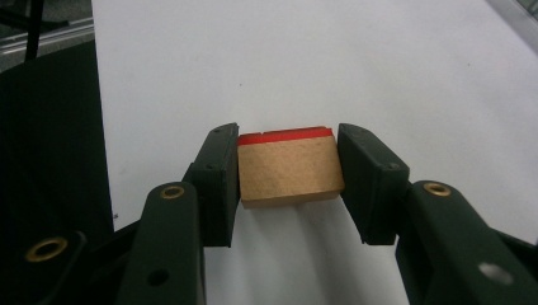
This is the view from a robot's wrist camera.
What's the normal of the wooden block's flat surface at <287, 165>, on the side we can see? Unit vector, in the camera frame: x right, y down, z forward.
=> [0.00, -0.35, -0.94]
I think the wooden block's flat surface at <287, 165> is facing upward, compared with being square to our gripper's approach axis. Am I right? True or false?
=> True.
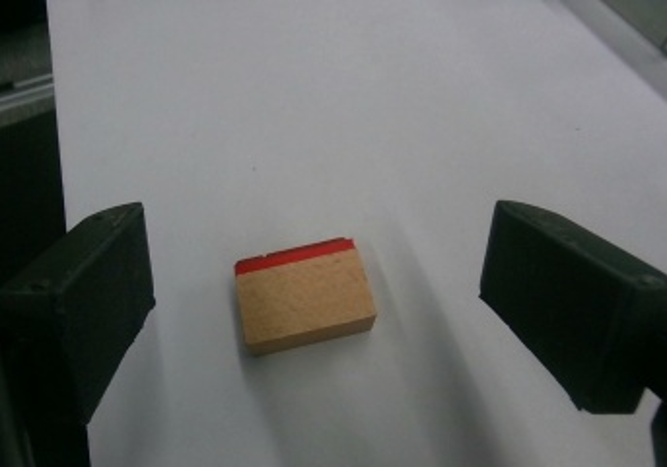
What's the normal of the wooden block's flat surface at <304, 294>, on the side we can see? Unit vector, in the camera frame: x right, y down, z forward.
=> [0.02, -0.42, -0.91]
